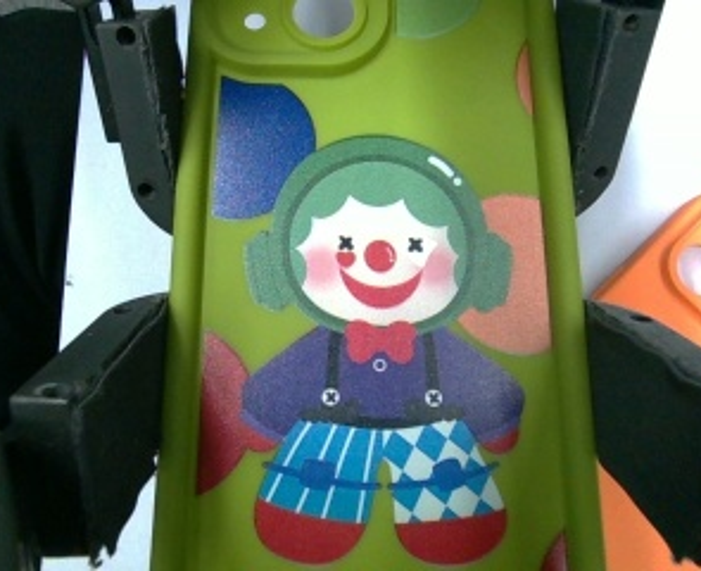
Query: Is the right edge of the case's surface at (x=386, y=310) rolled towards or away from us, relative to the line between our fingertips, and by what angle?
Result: 0°.
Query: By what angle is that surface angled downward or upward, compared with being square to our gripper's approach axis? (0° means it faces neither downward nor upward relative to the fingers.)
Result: 31° up.
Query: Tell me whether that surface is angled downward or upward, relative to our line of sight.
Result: Up.
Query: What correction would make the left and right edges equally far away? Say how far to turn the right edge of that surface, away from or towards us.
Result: Turn it 7° towards us.
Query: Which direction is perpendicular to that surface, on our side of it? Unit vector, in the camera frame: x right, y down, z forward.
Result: (0.06, -0.22, -0.97)
